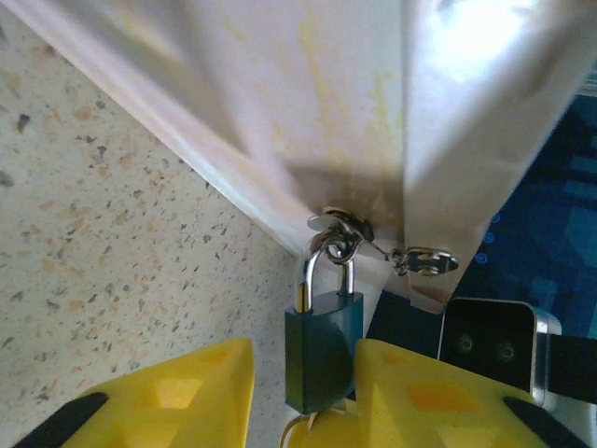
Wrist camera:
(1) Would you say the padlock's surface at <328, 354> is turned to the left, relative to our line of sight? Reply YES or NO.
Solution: NO
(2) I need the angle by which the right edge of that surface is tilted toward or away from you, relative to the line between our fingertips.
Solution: 33° away
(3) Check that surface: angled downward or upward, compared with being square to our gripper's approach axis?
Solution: Up
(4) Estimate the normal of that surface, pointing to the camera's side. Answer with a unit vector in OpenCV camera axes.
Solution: [0.53, 0.05, -0.85]
